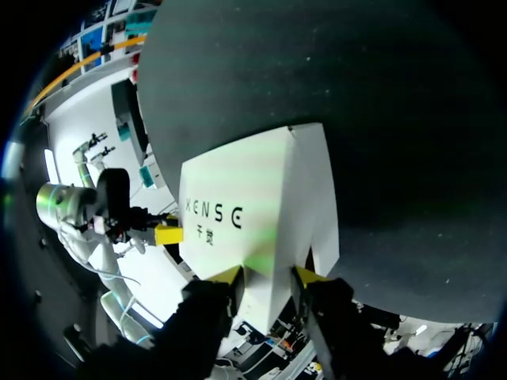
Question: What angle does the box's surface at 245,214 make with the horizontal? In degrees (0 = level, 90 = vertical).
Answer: 29°

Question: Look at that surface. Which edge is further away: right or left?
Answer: left

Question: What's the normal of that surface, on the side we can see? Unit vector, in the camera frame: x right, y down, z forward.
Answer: x=-0.75, y=-0.04, z=-0.66

